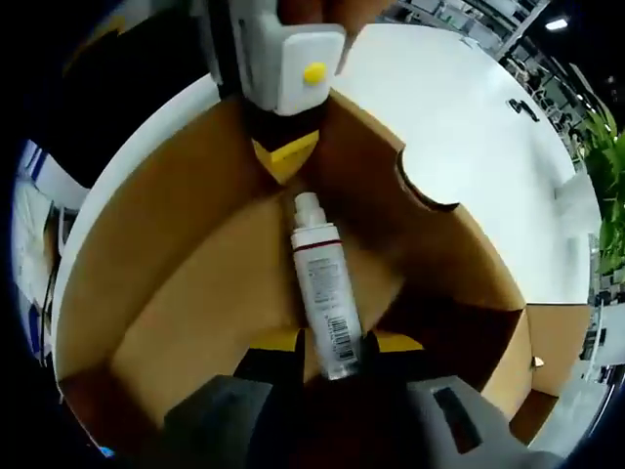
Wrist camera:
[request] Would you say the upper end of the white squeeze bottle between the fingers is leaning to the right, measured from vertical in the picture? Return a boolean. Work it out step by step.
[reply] Ends: upper <304, 192>; lower <347, 376>
Result: False
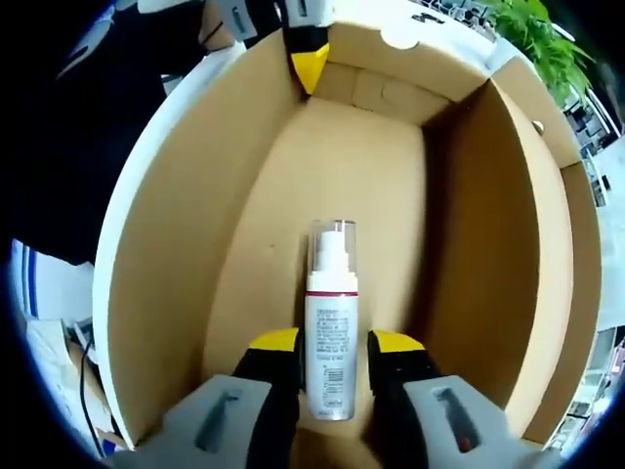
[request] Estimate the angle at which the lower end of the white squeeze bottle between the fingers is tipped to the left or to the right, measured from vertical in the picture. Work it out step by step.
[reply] Ends: lower <327, 419>; upper <333, 220>
Result: To the left by 1°
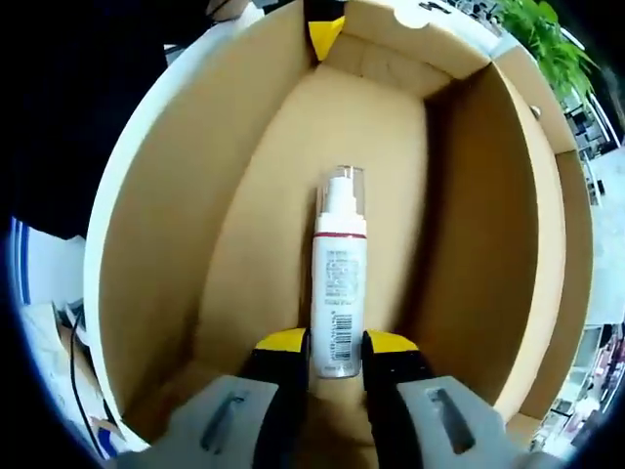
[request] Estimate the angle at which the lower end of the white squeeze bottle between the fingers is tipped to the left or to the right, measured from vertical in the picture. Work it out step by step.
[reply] Ends: lower <333, 378>; upper <342, 166>
Result: To the left by 3°
